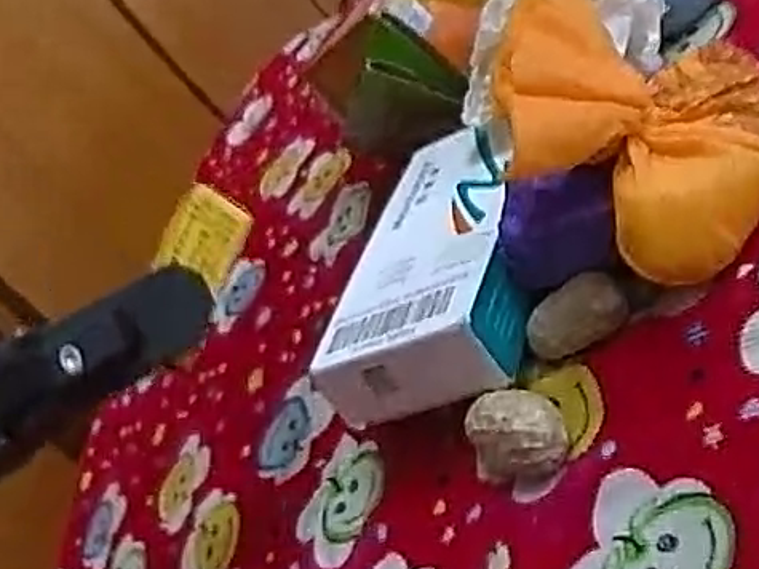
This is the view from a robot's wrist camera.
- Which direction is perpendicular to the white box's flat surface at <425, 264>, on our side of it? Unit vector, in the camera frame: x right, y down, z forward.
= [-0.58, -0.70, -0.41]
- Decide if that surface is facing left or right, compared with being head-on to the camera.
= left
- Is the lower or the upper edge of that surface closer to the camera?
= lower
